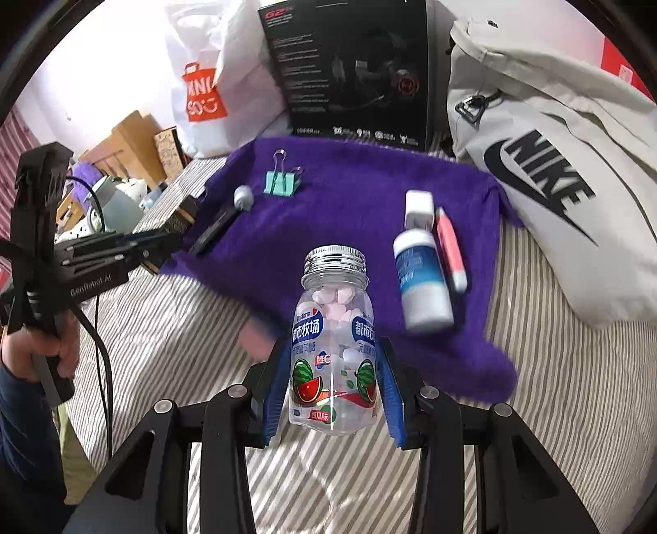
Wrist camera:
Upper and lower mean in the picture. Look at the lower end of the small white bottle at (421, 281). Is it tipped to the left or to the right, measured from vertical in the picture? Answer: Right.
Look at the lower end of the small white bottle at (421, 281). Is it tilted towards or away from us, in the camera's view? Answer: Towards.
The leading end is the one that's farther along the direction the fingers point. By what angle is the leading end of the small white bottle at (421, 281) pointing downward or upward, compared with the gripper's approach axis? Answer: Up by 47 degrees.
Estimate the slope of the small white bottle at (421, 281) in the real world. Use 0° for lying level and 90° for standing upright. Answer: 2 degrees.
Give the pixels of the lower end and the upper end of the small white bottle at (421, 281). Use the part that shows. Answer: (430, 332) and (411, 229)
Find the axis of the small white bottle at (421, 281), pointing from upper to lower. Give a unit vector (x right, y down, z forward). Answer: x=0.00, y=0.86, z=-0.51
